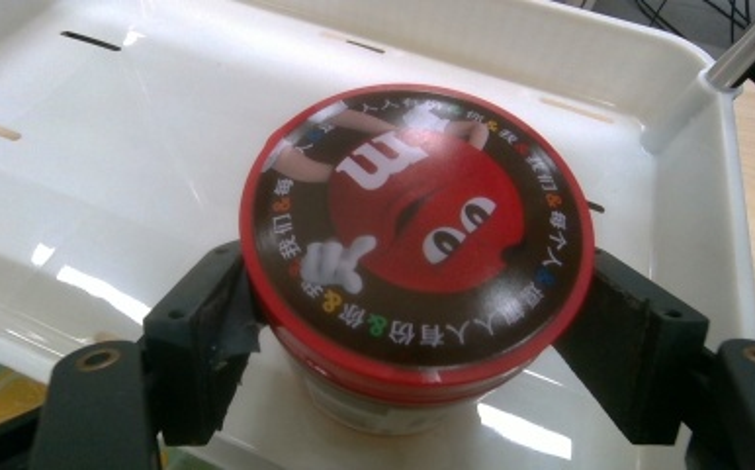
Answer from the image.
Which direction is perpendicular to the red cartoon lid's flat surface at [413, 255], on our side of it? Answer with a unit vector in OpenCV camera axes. x=0.04, y=-0.44, z=-0.90
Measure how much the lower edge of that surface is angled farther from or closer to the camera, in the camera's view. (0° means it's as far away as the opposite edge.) 23 degrees closer to the camera
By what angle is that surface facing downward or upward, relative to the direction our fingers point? 44 degrees upward
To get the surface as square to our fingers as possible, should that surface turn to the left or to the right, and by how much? 0 degrees
